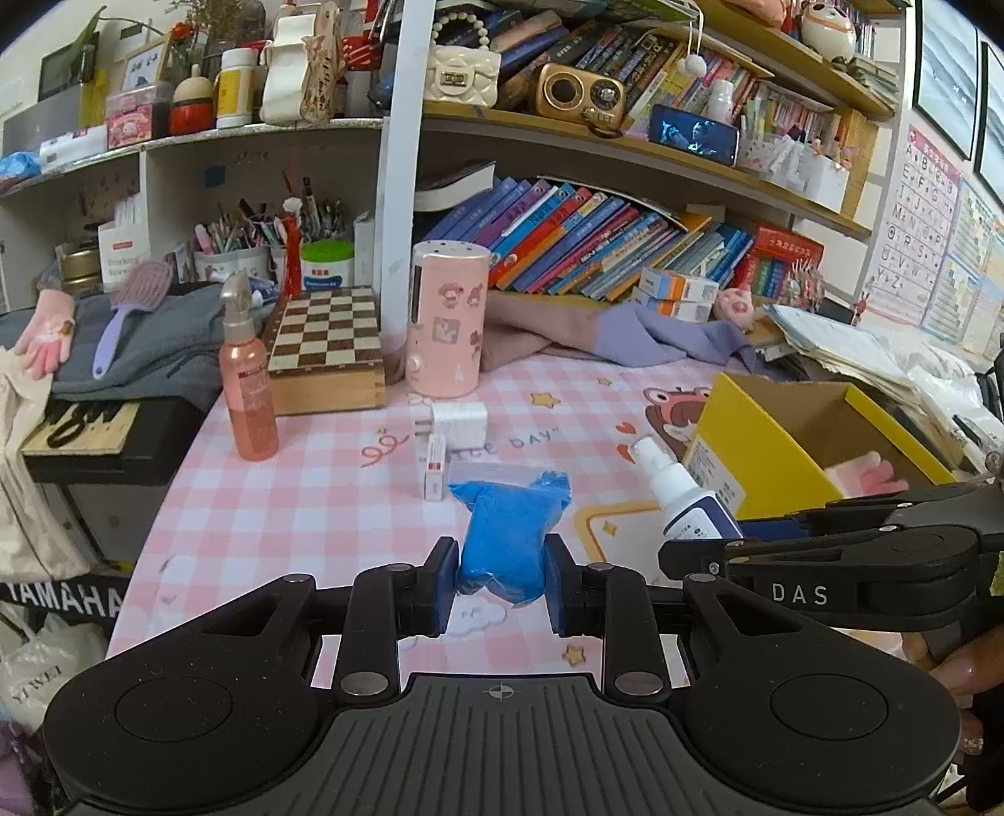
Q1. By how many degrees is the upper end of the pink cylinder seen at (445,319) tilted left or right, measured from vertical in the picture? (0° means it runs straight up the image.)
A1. right by 6 degrees

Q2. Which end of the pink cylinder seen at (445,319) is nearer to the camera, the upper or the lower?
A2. the upper end

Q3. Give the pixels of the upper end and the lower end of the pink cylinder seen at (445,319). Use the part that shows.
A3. (454,240) and (439,398)

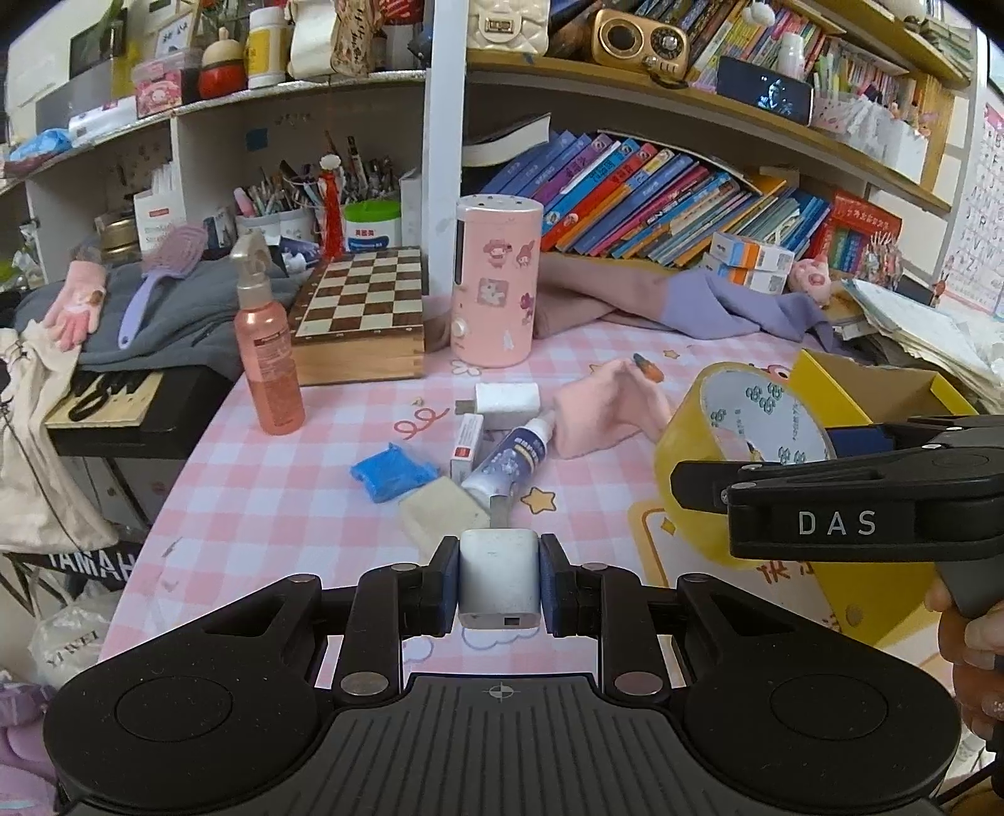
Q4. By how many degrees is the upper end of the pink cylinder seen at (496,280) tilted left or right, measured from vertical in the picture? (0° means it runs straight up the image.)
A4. right by 4 degrees

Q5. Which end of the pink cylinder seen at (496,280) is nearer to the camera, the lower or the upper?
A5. the upper end

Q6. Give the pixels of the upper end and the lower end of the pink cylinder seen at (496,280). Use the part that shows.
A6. (502,195) and (491,367)

